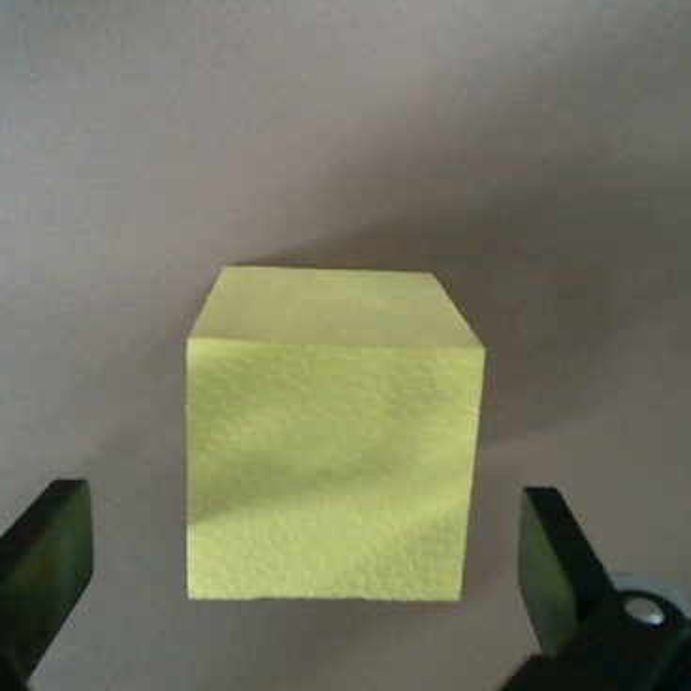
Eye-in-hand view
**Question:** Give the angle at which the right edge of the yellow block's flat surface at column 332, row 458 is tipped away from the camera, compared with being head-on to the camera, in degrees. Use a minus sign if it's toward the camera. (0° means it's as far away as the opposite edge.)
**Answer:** 1

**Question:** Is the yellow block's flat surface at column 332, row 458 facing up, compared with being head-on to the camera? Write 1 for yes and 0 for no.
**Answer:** 0

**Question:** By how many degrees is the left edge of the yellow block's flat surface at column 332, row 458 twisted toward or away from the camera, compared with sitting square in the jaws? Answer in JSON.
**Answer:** {"direction": "toward", "degrees": 2}

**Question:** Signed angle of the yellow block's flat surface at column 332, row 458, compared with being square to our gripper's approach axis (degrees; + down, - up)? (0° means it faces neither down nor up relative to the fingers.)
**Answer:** 8

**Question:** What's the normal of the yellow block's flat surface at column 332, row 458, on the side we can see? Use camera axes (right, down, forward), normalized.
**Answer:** (0.03, 0.36, -0.93)

